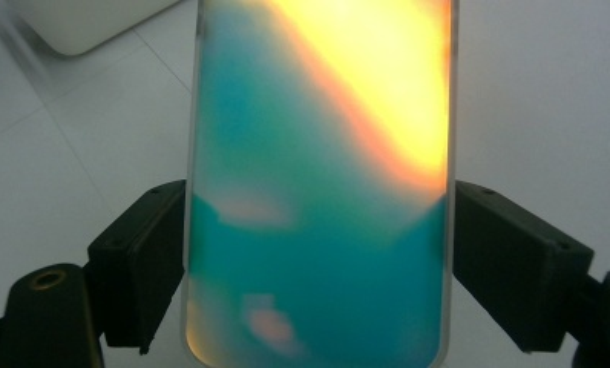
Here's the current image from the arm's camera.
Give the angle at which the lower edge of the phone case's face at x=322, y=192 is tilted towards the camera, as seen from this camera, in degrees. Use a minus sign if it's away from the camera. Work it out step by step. Normal (right, down, forward): [0.04, -0.03, -1.00]
Result: 0
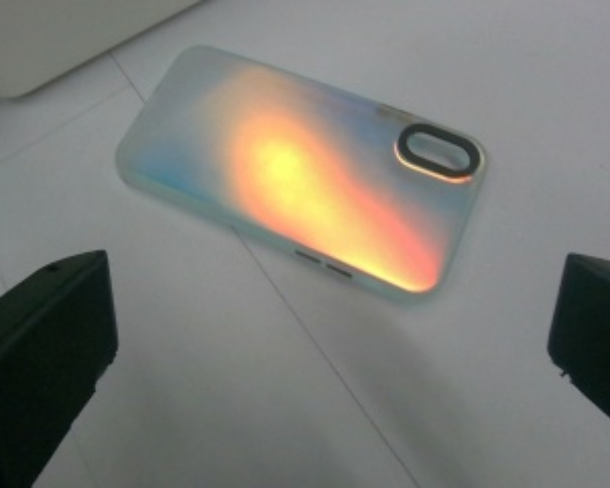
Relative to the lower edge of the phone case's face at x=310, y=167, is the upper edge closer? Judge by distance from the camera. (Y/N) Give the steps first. Normal (right, down, forward): [-0.04, -0.32, -0.95]
Result: N
